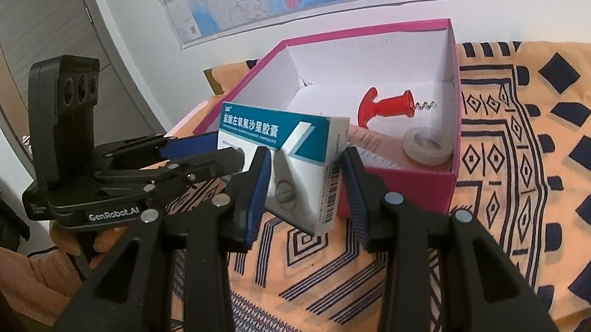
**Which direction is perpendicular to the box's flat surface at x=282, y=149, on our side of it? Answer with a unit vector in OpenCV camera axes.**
[-0.69, -0.01, -0.72]

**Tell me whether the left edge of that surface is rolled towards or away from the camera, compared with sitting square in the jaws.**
away from the camera

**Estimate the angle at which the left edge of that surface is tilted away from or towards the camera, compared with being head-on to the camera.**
away from the camera by 47°

